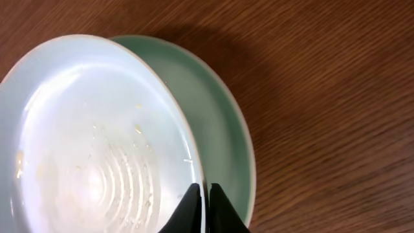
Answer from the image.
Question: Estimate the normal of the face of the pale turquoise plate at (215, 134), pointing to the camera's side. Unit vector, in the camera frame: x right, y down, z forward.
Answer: x=-0.23, y=-0.03, z=-0.97

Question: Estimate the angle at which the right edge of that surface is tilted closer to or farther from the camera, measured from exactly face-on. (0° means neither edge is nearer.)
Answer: 11° closer

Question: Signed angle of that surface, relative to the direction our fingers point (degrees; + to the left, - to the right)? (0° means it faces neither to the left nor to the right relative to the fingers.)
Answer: 15

